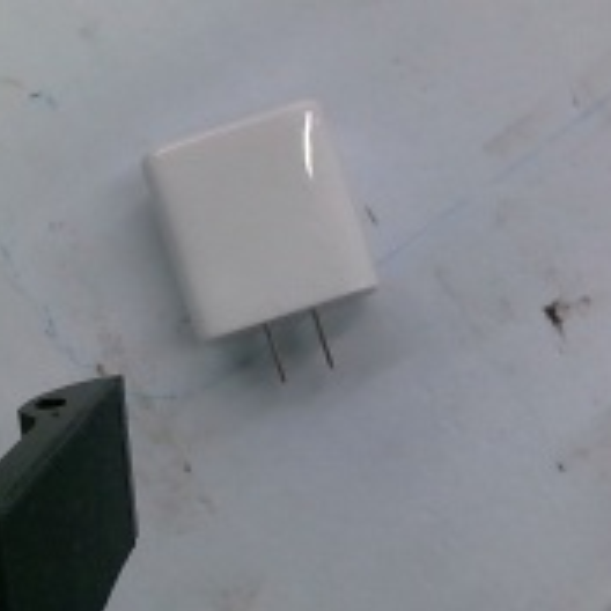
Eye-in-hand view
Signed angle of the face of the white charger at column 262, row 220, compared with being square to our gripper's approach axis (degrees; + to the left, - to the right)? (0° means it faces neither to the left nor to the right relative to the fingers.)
-2
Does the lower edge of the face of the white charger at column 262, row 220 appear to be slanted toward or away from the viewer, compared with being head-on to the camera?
toward the viewer
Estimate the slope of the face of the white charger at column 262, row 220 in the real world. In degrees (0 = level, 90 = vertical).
1 degree
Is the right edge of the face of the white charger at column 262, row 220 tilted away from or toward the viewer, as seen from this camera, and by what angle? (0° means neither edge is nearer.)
toward the viewer by 3 degrees
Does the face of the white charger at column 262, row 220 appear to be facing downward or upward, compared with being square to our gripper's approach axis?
upward
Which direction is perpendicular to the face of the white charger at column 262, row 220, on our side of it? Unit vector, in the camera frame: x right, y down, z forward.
[0.00, -0.12, -0.99]
